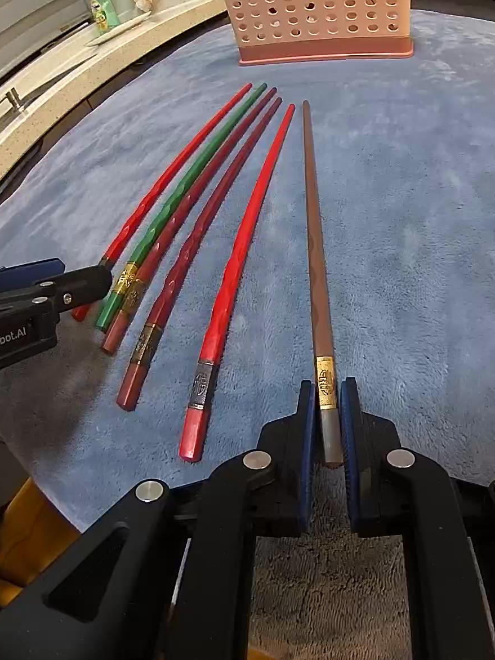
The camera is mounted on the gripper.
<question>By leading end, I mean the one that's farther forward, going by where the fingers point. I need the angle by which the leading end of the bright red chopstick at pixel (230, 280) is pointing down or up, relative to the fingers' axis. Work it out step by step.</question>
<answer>Ends: upper (293, 104); lower (188, 461)
Axis, lower to upper (right, down, forward): [0.20, -0.89, 0.40]
Fingers: [0.22, -0.32, 0.92]
Result: Up by 45°</answer>
